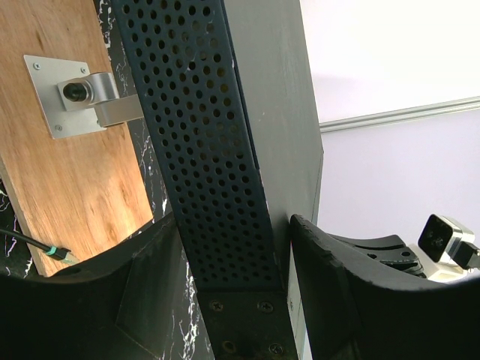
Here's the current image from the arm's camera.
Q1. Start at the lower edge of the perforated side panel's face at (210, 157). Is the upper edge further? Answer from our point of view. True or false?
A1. False.

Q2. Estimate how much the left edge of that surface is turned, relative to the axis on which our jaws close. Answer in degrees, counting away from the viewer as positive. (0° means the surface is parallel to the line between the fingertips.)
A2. 16

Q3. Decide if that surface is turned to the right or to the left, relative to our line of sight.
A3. Left.

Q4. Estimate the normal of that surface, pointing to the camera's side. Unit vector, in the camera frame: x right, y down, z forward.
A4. [-0.28, 0.32, -0.91]

